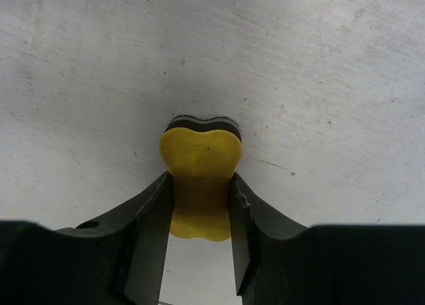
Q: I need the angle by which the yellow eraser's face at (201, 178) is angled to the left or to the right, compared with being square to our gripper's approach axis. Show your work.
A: Normal (right, down, forward): (-0.06, 0.48, -0.87)
Fingers: (0.01, -0.78, 0.62)
Result: 3° left
